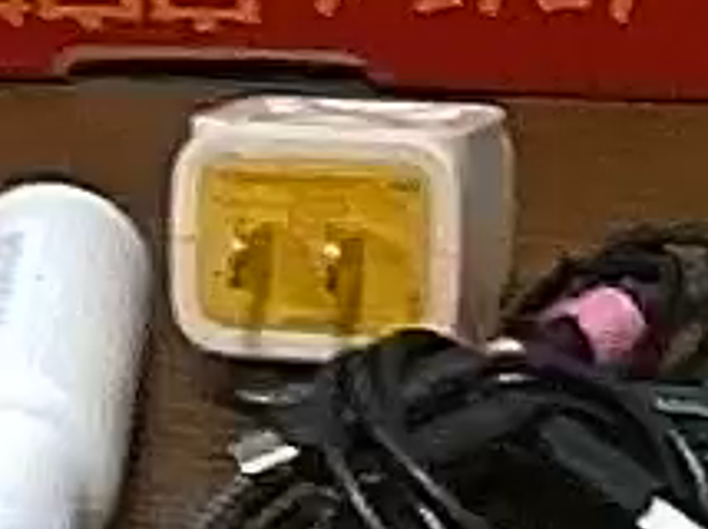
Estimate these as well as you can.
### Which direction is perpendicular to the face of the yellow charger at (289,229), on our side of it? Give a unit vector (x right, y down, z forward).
(-0.21, 0.14, -0.97)

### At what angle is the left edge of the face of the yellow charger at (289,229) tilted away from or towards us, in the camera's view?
13 degrees away from us

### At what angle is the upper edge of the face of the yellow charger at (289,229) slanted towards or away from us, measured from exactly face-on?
7 degrees towards us

